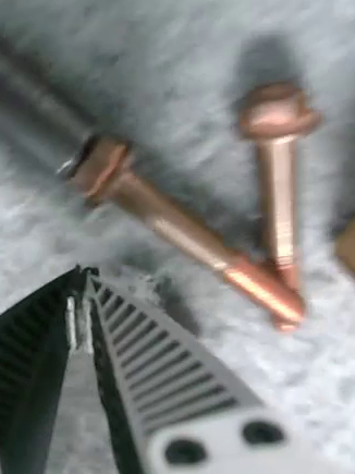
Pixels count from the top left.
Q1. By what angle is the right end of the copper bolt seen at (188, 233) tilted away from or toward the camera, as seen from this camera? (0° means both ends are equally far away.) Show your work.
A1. Ends: right (303, 317); left (83, 157)
Axis, left to right (right, down, forward): [0.74, 0.54, 0.42]
Result: 27° away

